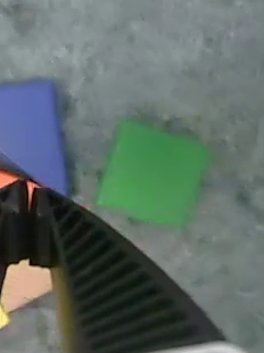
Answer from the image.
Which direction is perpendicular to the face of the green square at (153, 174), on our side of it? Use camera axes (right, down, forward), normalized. (0.16, 0.12, -0.98)
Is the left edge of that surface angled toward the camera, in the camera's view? yes
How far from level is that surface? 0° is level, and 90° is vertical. 3 degrees
